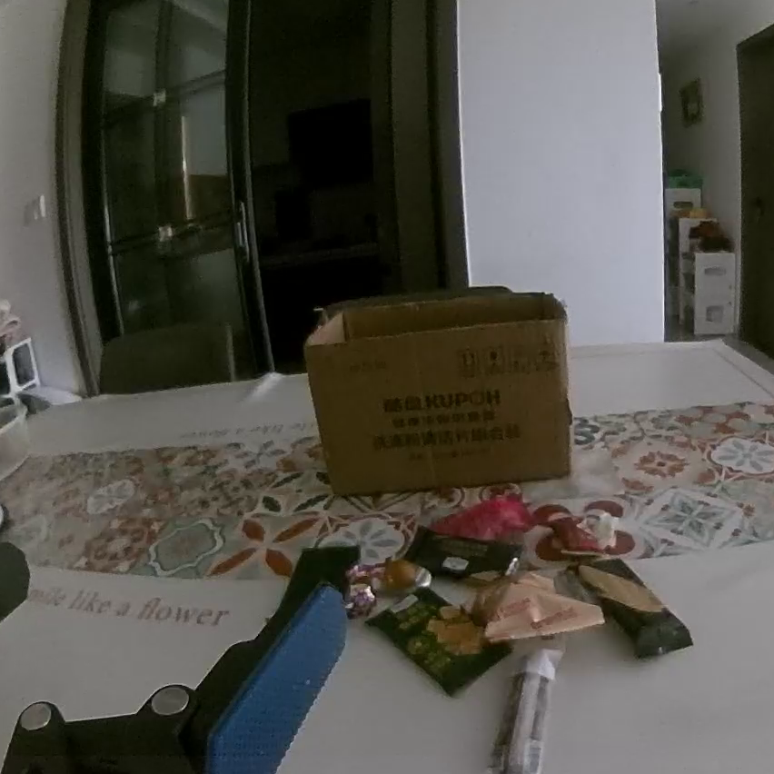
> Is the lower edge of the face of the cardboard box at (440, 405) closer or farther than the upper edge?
Farther.
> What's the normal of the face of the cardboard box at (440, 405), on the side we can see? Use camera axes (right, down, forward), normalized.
(-0.17, 0.35, -0.92)
